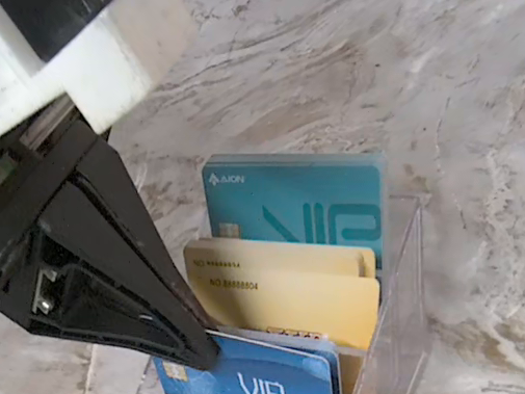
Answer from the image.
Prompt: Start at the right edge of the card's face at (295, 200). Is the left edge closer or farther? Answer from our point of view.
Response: Farther

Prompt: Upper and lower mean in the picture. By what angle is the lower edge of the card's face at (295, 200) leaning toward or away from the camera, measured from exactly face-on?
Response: 18 degrees away from the camera

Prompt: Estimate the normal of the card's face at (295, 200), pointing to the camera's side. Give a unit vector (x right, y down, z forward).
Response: [-0.49, 0.28, -0.82]

